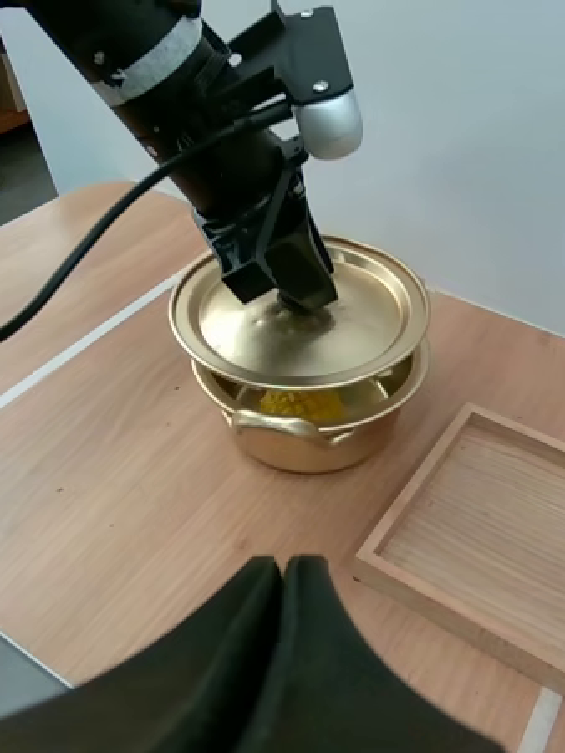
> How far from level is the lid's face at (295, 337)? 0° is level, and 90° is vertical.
3 degrees
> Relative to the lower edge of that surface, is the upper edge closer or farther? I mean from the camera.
Farther
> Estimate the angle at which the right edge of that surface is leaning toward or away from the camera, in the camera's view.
Away from the camera by 2 degrees
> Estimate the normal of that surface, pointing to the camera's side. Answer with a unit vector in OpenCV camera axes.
[0.01, -0.72, -0.69]
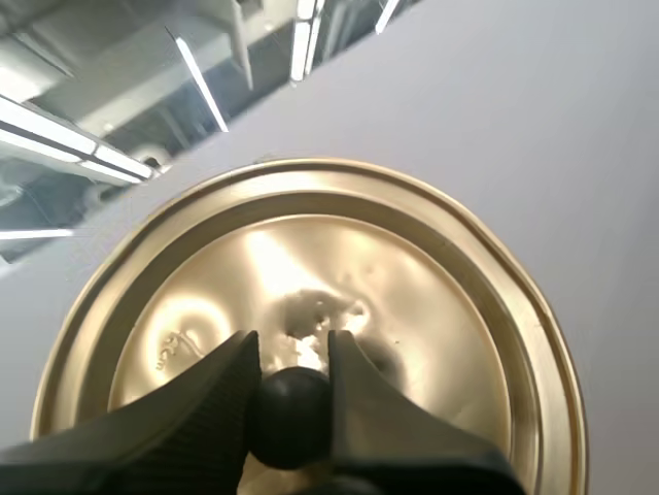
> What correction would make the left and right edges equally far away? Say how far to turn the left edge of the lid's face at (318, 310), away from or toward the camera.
Turn it toward the camera by 6 degrees
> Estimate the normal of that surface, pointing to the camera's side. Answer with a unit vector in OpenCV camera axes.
[-0.08, -0.23, -0.97]
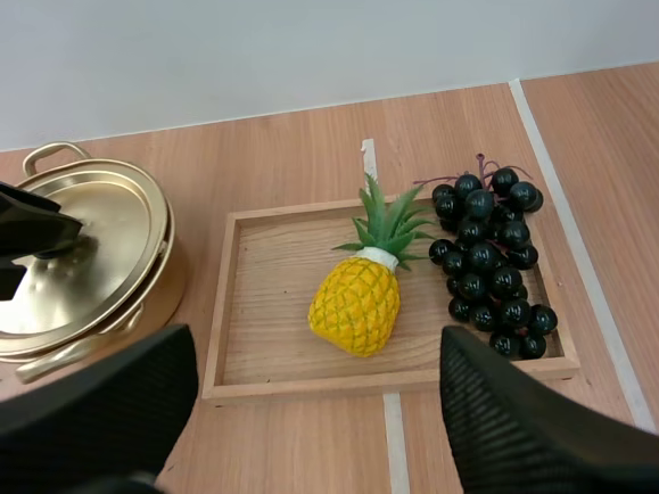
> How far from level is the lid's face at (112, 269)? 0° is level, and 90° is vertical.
1 degree
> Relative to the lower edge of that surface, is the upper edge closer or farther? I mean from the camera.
Farther
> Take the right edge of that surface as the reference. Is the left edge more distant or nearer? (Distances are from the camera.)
More distant
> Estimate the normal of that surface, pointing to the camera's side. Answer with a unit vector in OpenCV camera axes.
[-0.18, -0.50, -0.85]
